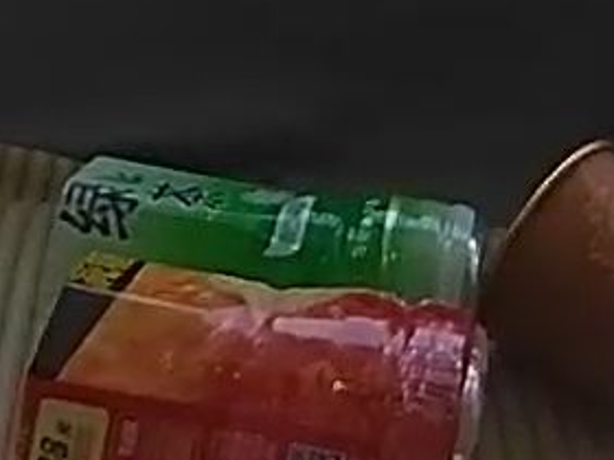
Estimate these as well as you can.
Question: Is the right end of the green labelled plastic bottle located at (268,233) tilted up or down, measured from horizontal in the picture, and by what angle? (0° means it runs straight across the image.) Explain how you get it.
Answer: Ends: right (478,262); left (57,198)
Result: Down by 9°

